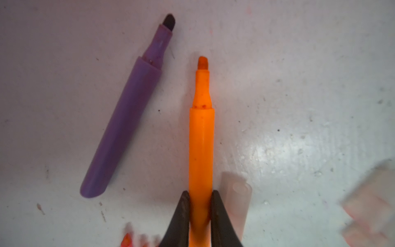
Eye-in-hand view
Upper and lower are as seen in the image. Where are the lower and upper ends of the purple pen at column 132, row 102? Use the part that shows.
column 87, row 197 and column 173, row 16

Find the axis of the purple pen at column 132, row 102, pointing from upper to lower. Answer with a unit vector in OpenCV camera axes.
[-0.52, 0.83, 0.21]

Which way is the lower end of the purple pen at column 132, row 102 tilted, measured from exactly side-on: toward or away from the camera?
Away.

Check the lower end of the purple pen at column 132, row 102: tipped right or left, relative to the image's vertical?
Left.

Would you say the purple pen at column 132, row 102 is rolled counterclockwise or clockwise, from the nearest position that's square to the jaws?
Clockwise.

